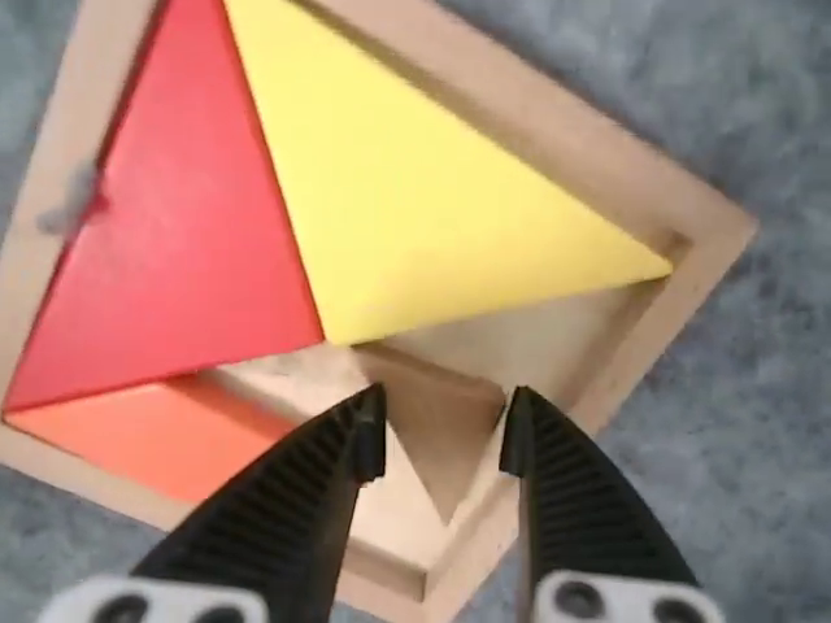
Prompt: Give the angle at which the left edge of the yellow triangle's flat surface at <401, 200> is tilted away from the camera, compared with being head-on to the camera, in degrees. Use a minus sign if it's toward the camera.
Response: 3

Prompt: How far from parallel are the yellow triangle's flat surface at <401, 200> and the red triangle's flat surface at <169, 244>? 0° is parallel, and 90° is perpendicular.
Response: 1°

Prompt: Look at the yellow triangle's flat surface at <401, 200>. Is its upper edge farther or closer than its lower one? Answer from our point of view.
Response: closer

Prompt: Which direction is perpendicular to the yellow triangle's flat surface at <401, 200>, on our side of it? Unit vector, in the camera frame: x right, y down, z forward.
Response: [-0.03, 0.36, -0.93]

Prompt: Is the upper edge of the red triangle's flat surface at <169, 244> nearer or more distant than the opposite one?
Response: nearer

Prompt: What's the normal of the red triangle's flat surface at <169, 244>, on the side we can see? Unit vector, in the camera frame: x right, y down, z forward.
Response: [-0.02, 0.34, -0.94]

